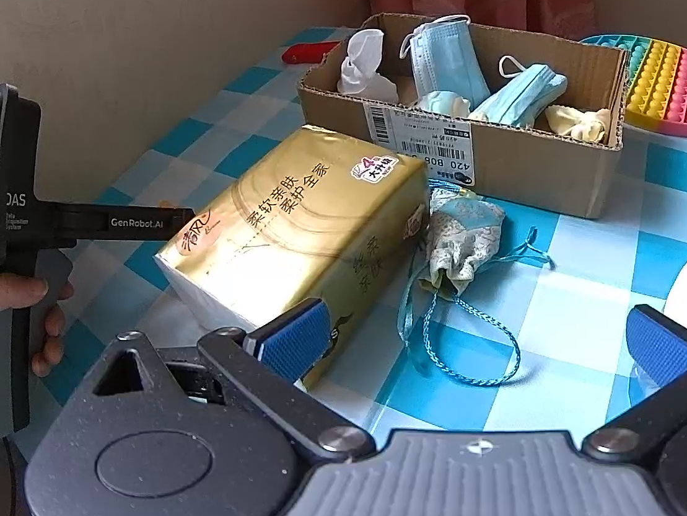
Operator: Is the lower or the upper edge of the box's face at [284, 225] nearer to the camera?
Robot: the lower edge
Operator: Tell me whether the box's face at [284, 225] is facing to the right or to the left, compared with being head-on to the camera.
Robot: to the left
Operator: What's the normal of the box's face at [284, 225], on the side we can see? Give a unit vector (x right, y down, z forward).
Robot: [-0.18, -0.63, -0.75]
